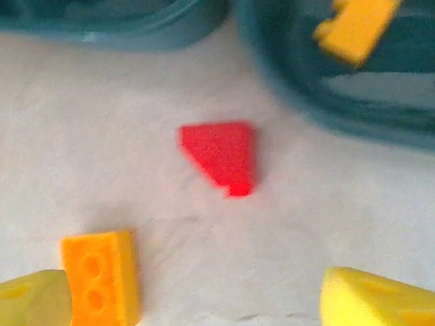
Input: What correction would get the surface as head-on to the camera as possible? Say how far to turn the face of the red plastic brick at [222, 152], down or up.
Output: turn it 2° down
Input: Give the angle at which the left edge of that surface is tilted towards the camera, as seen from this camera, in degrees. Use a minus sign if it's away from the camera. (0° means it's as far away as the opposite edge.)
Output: -13
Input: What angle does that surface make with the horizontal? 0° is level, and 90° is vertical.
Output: 0°
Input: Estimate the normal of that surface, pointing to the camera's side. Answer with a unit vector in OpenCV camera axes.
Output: [-0.23, -0.01, -0.97]
